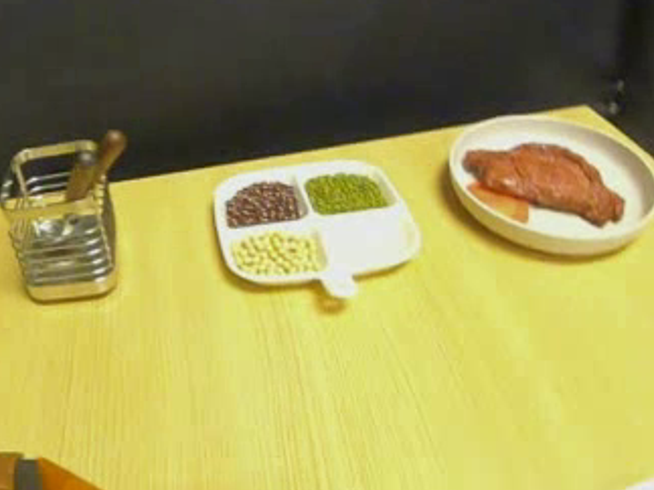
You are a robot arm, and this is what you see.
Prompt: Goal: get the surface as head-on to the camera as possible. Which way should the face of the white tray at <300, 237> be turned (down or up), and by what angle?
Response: turn it 50 deg down

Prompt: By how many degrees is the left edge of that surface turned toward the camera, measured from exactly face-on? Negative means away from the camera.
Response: 0

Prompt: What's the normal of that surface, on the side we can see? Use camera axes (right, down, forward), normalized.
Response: x=0.03, y=-0.76, z=-0.65

